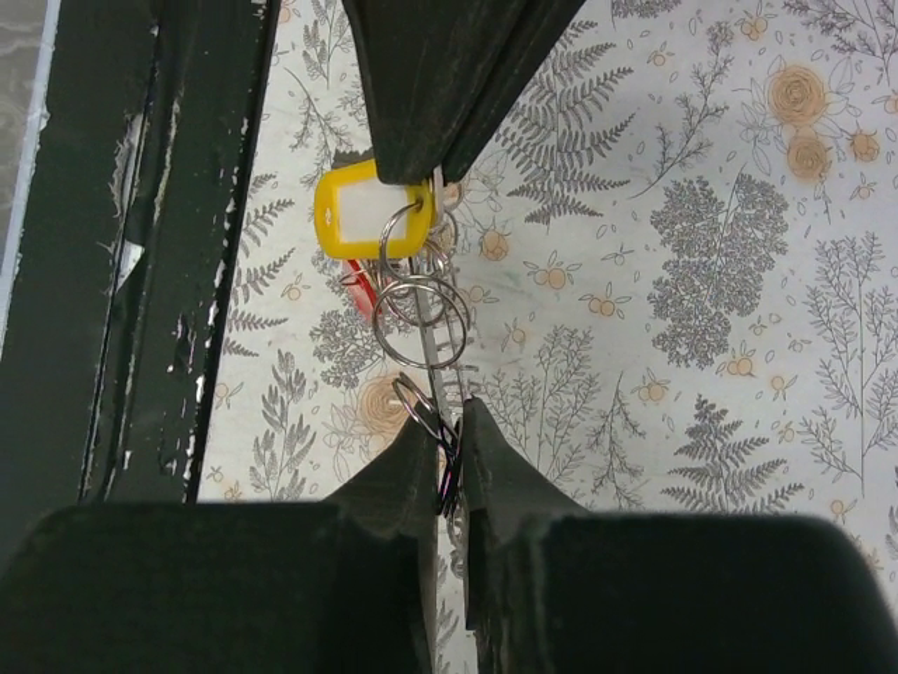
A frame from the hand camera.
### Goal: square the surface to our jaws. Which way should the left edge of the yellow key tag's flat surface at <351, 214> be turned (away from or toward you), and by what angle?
turn it 32° toward me

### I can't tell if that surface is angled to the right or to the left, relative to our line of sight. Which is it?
left

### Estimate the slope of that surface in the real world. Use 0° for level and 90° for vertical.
36°

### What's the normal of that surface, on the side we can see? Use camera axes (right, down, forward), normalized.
x=-0.54, y=0.12, z=-0.83

